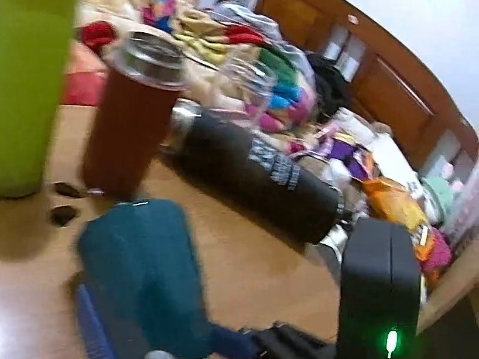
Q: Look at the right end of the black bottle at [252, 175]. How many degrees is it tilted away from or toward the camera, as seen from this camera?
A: away from the camera by 14 degrees
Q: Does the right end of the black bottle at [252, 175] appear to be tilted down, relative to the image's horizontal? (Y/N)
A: Y
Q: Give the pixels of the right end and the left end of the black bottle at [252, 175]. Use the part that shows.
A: [333, 232] and [165, 124]
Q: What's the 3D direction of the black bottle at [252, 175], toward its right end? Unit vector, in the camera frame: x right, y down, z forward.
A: [0.85, 0.49, 0.20]
